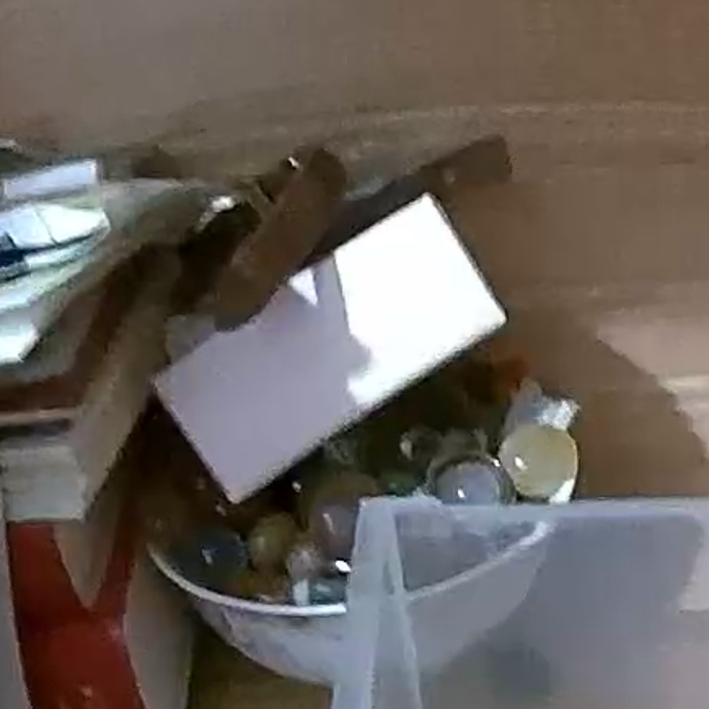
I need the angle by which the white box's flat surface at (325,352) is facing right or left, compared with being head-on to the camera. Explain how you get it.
Normal (right, down, forward): (-0.01, 0.10, -1.00)
Result: Left by 2 deg
